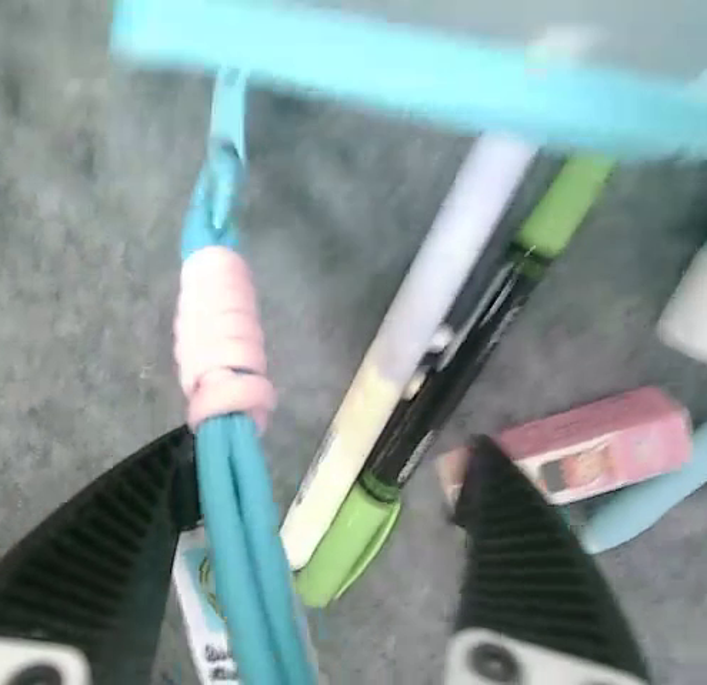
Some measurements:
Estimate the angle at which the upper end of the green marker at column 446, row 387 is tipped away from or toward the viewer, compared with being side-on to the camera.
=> toward by 21°
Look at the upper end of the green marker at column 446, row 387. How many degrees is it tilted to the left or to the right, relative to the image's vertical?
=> right by 33°
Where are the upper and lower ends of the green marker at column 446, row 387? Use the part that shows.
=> column 598, row 154 and column 306, row 604
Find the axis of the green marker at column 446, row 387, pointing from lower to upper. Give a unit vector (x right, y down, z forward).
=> [0.46, -0.83, -0.32]
